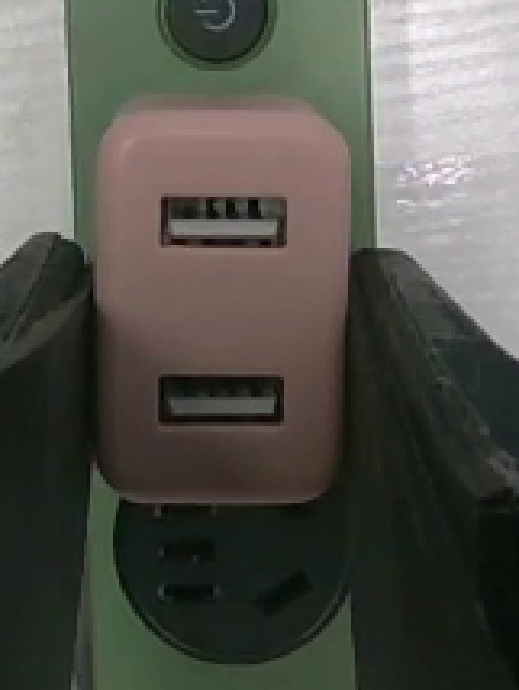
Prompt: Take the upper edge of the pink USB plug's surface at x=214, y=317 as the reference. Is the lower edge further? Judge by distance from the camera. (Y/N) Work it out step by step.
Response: Normal (right, down, forward): x=0.05, y=0.25, z=-0.97
Result: Y

